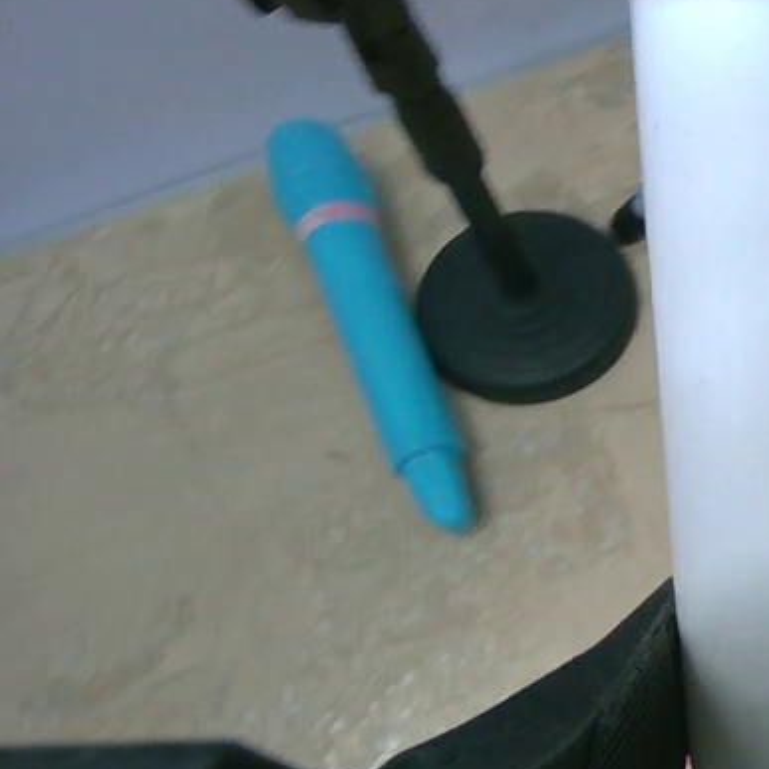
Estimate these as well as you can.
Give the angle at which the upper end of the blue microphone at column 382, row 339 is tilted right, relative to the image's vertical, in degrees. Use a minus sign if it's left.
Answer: -22
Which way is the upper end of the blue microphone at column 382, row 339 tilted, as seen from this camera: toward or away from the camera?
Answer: away
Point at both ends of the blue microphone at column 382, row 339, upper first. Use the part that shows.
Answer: column 295, row 121 and column 459, row 533
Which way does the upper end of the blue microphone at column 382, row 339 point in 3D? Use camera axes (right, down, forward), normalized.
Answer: (-0.28, -0.82, 0.50)
